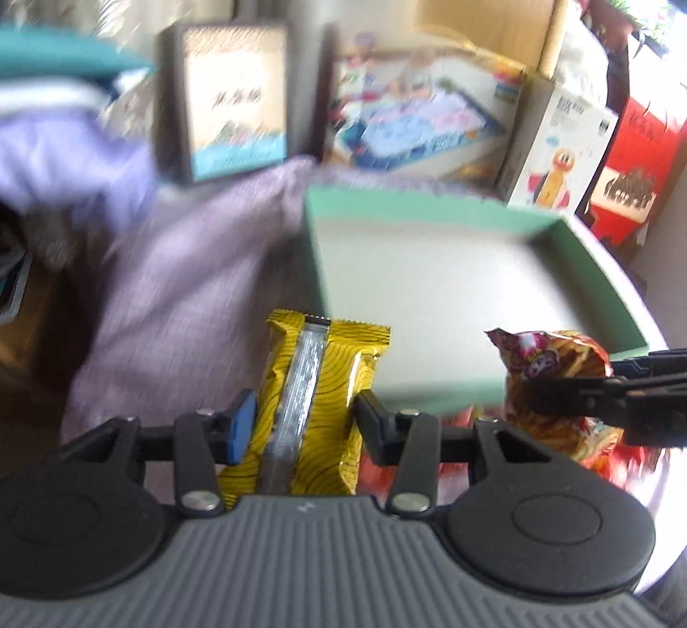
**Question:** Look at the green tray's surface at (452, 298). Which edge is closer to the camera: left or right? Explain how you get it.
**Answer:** Normal (right, down, forward): (0.17, -0.62, -0.77)
Result: Left.

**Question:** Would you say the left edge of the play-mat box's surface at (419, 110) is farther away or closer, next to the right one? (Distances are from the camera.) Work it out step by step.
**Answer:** Normal (right, down, forward): (0.13, 0.74, -0.66)
Result: Closer.

